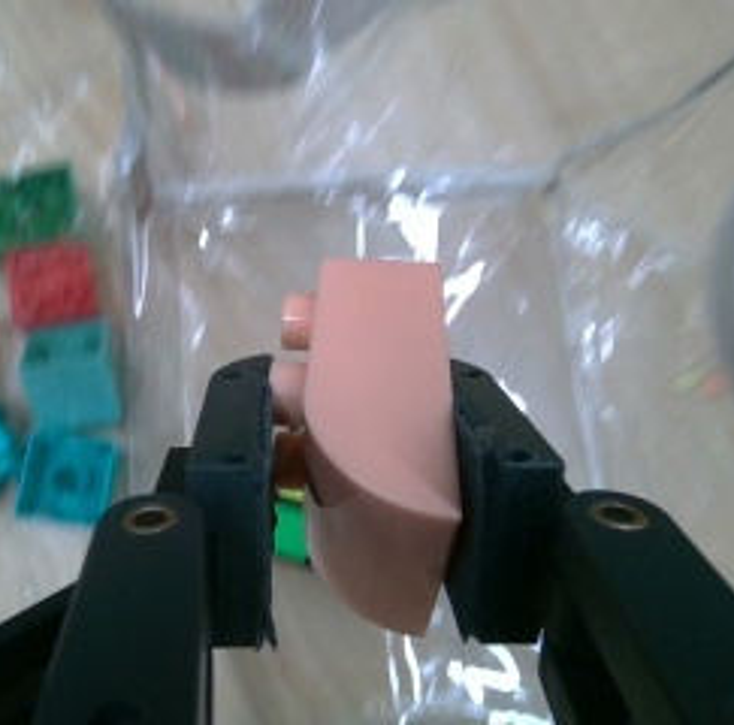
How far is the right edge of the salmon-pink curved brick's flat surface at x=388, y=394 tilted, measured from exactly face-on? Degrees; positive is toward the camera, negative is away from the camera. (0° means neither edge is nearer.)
-7

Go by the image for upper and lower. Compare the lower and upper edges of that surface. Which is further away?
Upper

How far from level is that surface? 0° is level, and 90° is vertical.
31 degrees

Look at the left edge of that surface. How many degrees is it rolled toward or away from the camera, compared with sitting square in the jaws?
Away by 2 degrees

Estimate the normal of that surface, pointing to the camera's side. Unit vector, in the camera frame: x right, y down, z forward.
[0.06, -0.69, -0.72]

